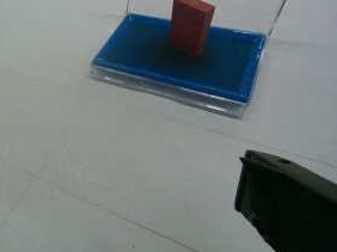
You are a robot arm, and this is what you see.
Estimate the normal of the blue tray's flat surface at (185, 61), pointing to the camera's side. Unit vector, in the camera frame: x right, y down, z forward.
(0.12, -0.61, -0.78)
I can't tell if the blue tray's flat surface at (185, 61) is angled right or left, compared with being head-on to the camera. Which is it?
Right.
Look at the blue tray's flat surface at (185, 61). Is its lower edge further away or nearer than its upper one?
Nearer.
